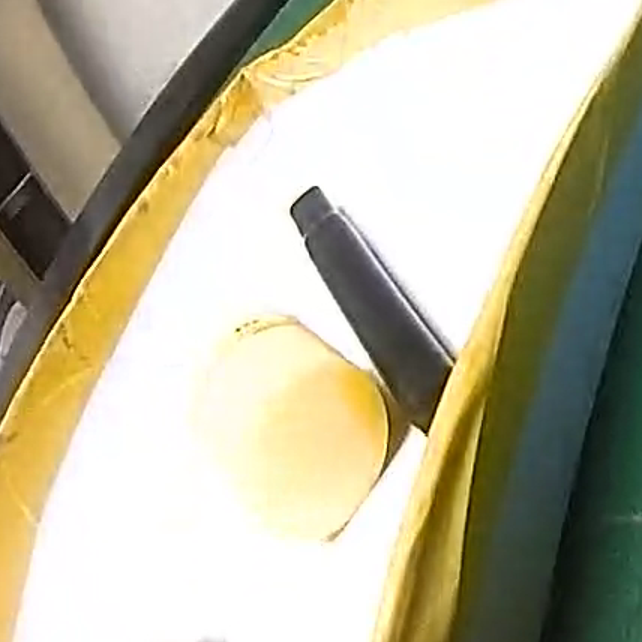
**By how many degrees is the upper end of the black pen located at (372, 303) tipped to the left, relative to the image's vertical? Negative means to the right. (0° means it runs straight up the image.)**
33

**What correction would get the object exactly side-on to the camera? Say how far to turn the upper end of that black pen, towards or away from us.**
turn it towards us by 59 degrees

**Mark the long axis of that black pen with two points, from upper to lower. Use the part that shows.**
(305, 191) and (446, 412)

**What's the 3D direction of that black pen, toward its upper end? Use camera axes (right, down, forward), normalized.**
(-0.27, -0.44, 0.86)

